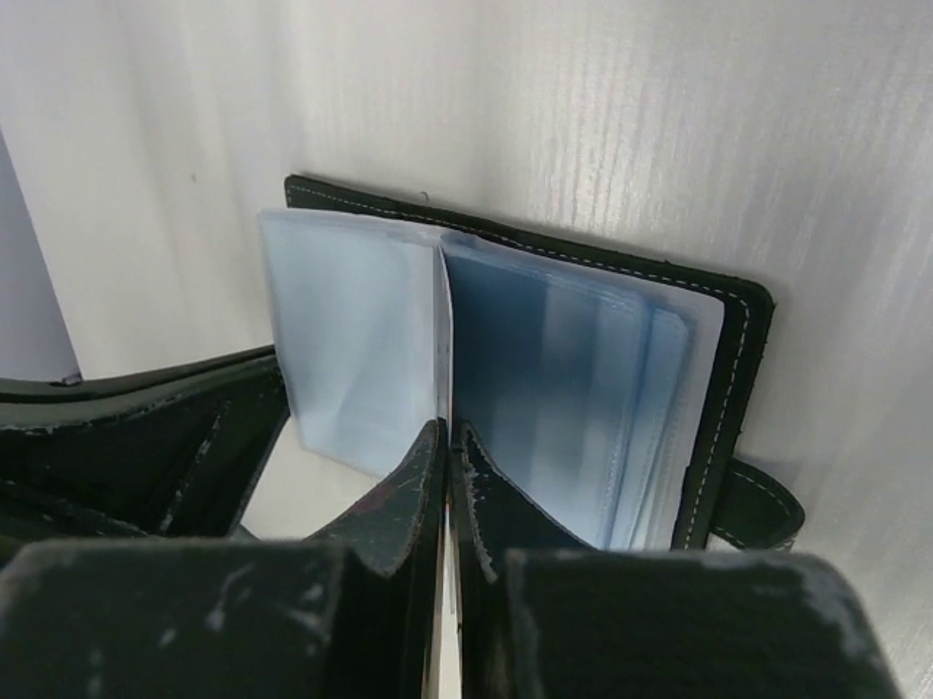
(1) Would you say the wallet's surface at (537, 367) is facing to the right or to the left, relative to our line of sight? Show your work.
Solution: Normal (right, down, forward): x=-0.60, y=0.35, z=-0.72
Result: Left.
